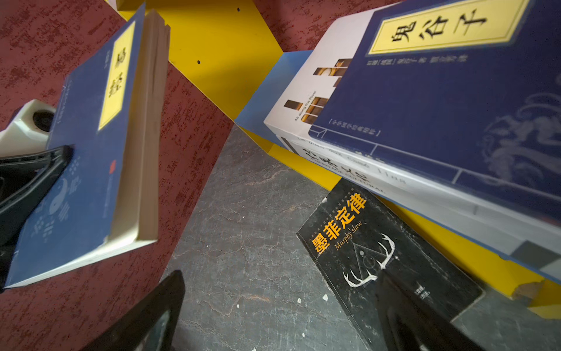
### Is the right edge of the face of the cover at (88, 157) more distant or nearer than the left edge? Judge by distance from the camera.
Nearer.

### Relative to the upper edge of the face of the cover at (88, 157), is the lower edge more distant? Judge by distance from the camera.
No.

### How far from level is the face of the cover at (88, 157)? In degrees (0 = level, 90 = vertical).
16 deg.

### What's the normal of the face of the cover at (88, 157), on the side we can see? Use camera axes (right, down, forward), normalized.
x=-0.44, y=-0.27, z=-0.86

